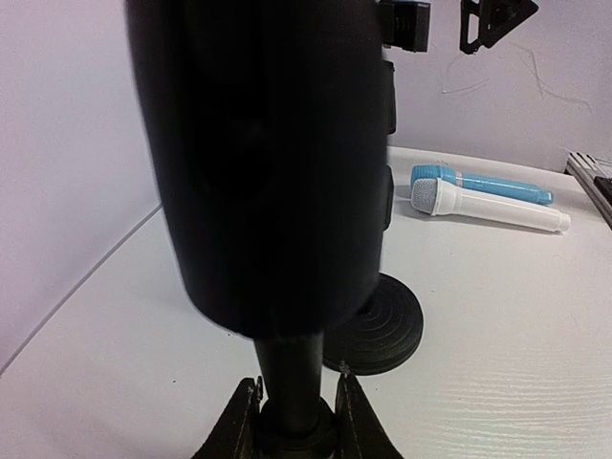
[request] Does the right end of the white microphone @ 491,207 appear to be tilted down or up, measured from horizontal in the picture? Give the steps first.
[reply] Ends: right 570,223; left 411,193
Result: Down
